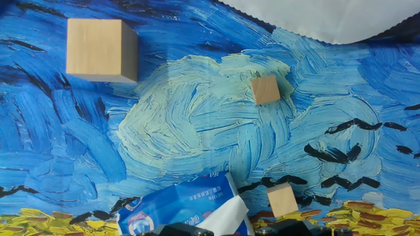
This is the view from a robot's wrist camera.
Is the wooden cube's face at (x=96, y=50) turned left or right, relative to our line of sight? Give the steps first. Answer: Normal (right, down, forward): x=-0.08, y=-0.04, z=-1.00
Result: left
